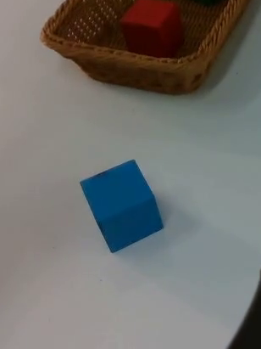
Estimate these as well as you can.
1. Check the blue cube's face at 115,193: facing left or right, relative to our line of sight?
left
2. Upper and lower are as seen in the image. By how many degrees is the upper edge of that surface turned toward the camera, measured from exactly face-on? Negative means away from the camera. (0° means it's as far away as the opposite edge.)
-40
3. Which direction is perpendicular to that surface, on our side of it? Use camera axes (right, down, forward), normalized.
x=-0.21, y=-0.65, z=-0.73
